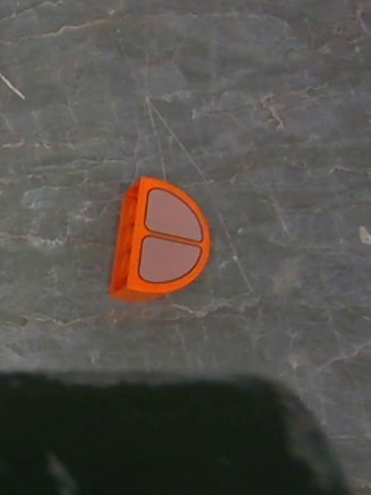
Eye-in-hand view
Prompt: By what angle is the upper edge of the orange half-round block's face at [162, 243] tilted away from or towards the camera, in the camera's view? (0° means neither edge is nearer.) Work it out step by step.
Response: Normal (right, down, forward): x=0.36, y=-0.25, z=-0.90
Result: away from the camera by 16 degrees

